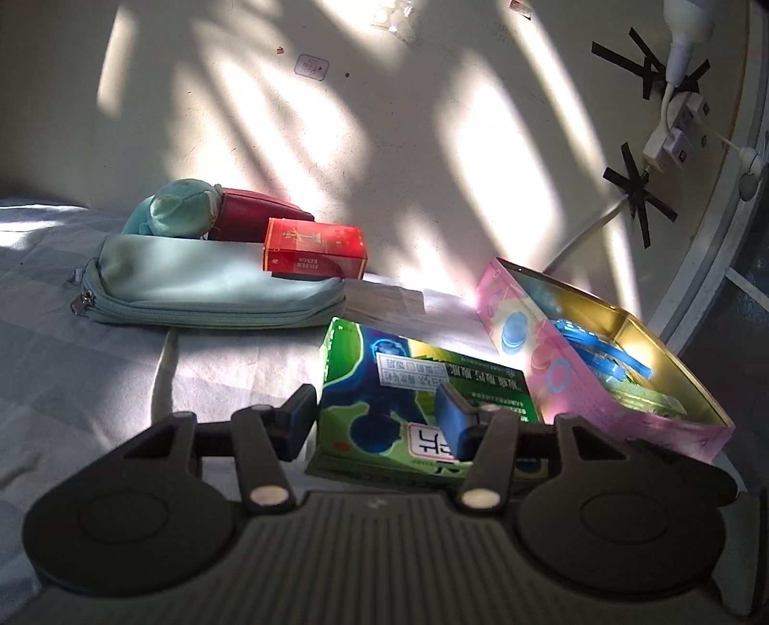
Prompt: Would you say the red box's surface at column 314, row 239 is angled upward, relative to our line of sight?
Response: Yes

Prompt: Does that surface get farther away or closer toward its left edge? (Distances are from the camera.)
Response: Closer

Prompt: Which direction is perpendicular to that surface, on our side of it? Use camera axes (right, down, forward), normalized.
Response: x=0.25, y=-0.73, z=-0.64

